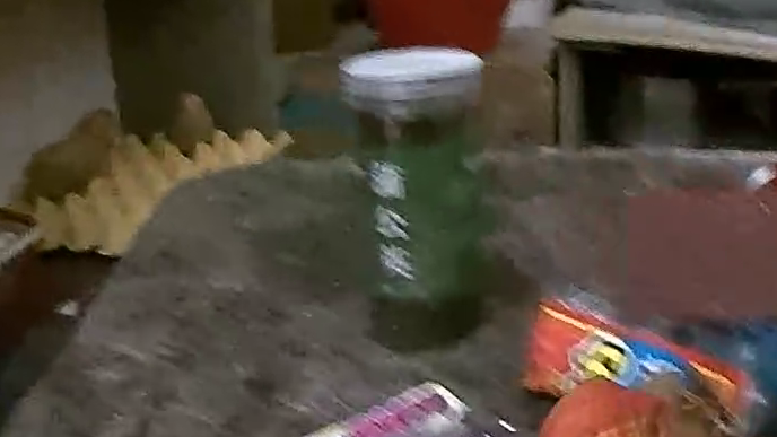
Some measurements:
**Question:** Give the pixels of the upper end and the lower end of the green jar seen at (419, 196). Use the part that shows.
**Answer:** (409, 48) and (434, 345)

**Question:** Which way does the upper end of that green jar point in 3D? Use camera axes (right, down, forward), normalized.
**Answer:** [-0.11, -0.94, -0.33]

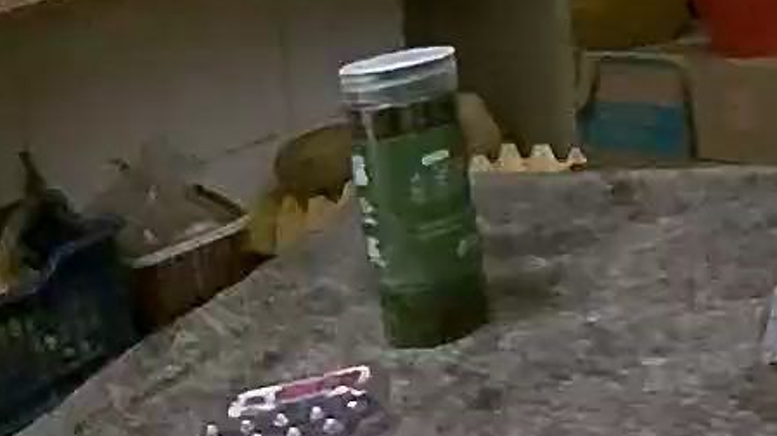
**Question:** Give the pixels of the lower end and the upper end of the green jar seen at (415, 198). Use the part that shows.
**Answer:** (441, 344) and (398, 51)

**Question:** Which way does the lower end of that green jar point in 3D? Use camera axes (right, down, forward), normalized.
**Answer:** [0.18, 0.96, 0.20]

